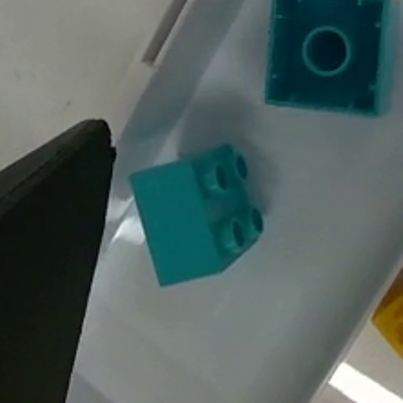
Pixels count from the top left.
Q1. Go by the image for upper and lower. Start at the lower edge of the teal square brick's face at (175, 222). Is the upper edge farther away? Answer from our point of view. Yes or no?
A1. No

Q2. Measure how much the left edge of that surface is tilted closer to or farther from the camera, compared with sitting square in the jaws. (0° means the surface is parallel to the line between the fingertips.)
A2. 15 degrees farther from the camera

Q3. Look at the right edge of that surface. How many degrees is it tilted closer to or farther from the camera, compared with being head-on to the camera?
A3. 24 degrees closer to the camera

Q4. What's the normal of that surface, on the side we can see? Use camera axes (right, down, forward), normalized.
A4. (-0.37, 0.23, -0.90)

